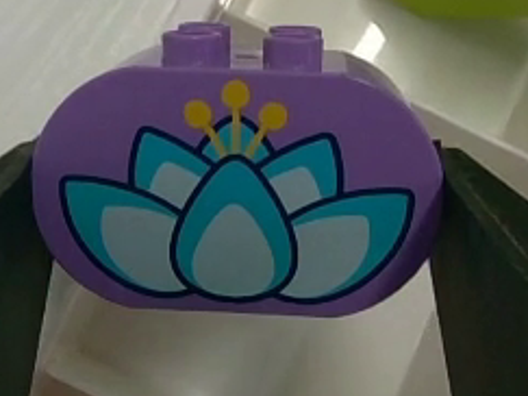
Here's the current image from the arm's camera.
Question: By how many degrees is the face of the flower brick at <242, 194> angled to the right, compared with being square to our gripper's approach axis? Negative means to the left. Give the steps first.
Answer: Normal (right, down, forward): (-0.05, 0.33, -0.94)
Fingers: (0.00, -0.86, 0.51)
Result: -3

